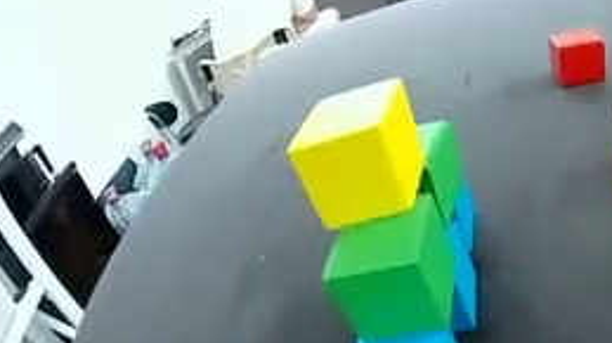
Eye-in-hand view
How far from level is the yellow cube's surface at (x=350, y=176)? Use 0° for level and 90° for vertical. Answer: 90 degrees
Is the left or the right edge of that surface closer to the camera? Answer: the right edge
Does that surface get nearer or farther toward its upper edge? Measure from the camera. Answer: nearer
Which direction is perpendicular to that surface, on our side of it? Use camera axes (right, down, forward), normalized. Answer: [-0.28, 0.54, -0.80]
